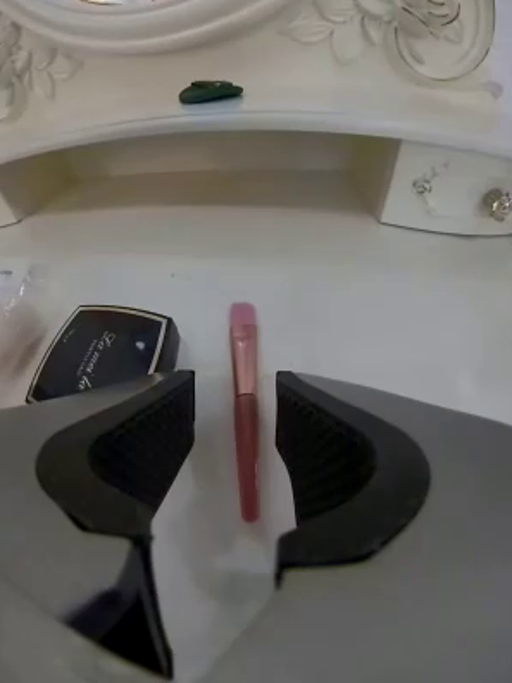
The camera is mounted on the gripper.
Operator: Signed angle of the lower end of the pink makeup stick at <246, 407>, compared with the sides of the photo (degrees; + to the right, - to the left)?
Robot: 1
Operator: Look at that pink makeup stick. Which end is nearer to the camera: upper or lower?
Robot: Lower
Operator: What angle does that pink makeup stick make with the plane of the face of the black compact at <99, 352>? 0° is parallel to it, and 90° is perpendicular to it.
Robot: 5 deg
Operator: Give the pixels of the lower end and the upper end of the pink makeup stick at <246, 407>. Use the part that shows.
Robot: <248, 521> and <243, 304>
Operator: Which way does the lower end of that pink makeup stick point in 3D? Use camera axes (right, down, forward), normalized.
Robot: [0.05, 0.85, -0.52]
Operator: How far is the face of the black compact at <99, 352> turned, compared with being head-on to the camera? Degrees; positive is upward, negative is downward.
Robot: 30
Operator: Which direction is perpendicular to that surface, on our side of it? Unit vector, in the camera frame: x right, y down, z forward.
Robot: [-0.03, -0.45, -0.89]
